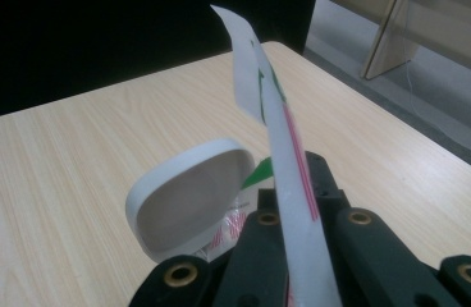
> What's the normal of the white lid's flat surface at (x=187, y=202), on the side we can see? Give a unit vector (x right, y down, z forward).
[0.62, 0.59, -0.51]
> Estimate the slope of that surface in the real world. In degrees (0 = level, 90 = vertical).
90 deg
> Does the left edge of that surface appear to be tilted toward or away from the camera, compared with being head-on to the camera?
toward the camera
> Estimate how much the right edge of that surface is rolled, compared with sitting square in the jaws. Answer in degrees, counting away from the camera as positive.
43
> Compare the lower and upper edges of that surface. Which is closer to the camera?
the upper edge
